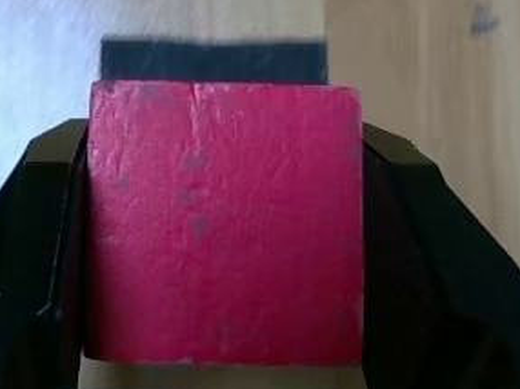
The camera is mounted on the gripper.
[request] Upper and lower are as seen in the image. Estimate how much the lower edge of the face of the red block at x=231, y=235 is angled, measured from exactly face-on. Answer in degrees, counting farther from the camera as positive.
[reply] 3
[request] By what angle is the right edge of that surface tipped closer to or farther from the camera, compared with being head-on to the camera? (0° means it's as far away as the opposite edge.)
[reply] Farther by 7°
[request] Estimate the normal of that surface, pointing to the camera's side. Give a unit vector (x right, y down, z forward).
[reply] x=0.17, y=0.00, z=-0.99
